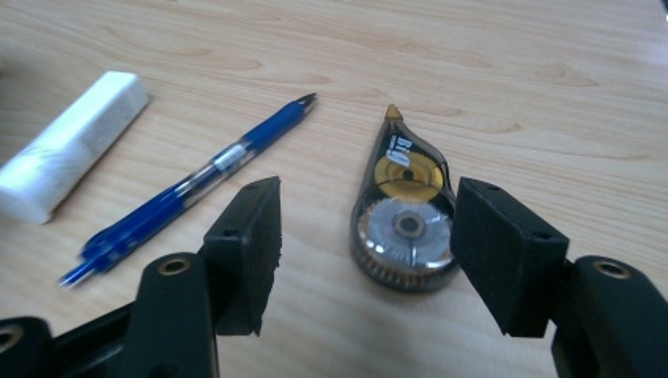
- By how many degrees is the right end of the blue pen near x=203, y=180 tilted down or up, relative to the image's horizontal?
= Up by 36°
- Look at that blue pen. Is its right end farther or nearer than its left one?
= Farther
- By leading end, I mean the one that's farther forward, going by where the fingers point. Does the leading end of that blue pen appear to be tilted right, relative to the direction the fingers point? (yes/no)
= Yes
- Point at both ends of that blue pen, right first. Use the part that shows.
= x=317, y=97 and x=61, y=283
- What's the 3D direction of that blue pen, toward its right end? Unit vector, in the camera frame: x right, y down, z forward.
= (0.64, -0.61, 0.47)
